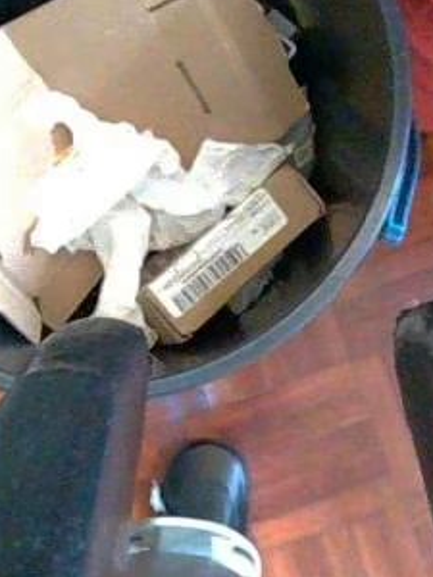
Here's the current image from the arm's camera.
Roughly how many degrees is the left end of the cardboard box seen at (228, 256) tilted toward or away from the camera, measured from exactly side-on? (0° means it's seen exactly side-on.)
5° toward the camera
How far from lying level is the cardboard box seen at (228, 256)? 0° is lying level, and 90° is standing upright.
4°
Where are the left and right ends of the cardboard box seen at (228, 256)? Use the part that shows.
(150, 328) and (307, 184)
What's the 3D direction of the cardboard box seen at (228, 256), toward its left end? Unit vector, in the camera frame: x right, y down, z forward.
(-0.74, 0.67, -0.05)
